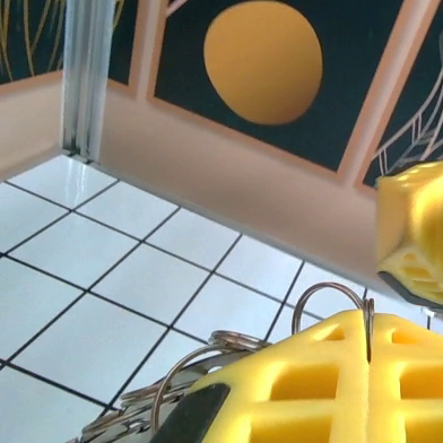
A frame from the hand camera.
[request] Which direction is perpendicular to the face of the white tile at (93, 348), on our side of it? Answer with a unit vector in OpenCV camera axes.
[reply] (0.19, -0.77, -0.61)
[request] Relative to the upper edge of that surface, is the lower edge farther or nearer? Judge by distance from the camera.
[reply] Nearer.
